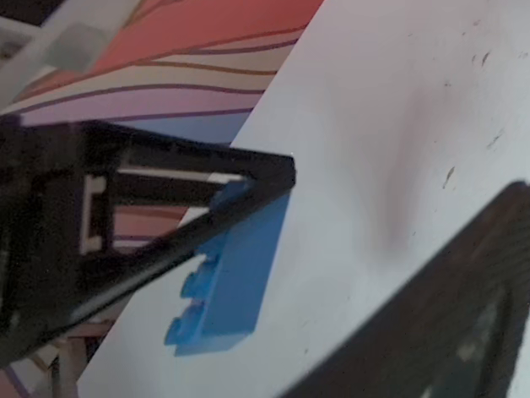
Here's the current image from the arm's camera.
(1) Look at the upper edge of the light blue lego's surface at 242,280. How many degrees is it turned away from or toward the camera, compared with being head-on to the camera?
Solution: 7° away from the camera
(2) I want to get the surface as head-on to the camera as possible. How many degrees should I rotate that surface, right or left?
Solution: turn it 24° left
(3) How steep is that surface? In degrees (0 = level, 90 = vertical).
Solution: 90°
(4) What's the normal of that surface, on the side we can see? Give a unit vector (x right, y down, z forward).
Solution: [0.41, -0.17, -0.89]
